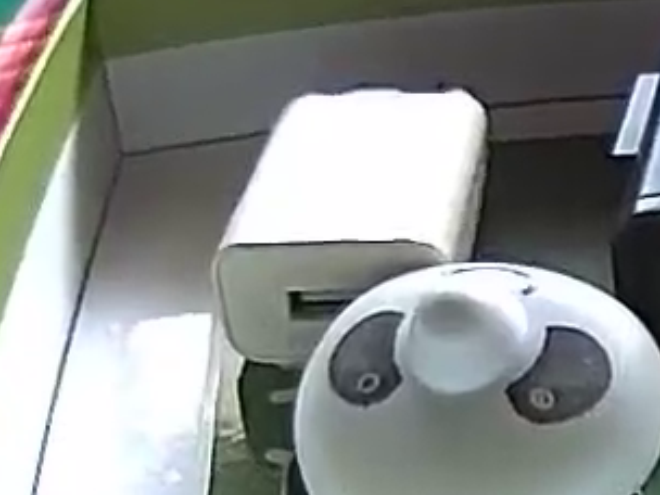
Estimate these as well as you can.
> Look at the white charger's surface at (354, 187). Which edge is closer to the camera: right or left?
right
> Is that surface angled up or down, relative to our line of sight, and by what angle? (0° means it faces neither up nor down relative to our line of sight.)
up by 58 degrees
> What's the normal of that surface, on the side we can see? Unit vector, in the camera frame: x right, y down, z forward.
(-0.12, -0.81, -0.57)
